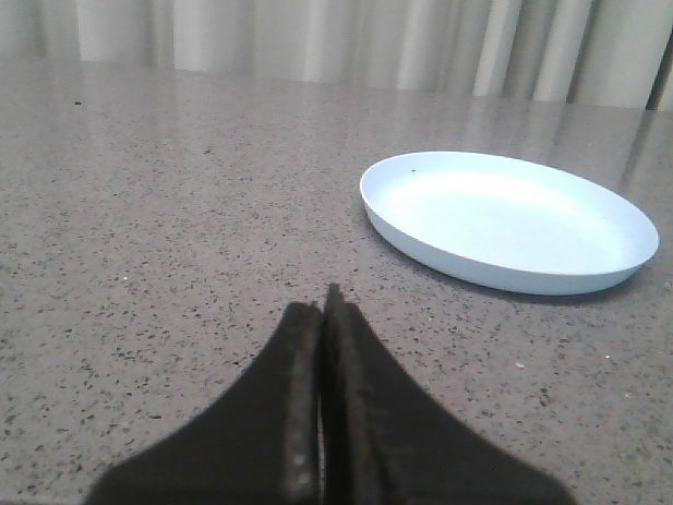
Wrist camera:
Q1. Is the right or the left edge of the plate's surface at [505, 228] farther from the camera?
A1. The right edge.

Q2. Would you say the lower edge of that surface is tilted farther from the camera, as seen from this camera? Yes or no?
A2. No.

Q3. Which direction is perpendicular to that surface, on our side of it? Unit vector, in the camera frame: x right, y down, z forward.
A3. x=0.09, y=-0.86, z=-0.50

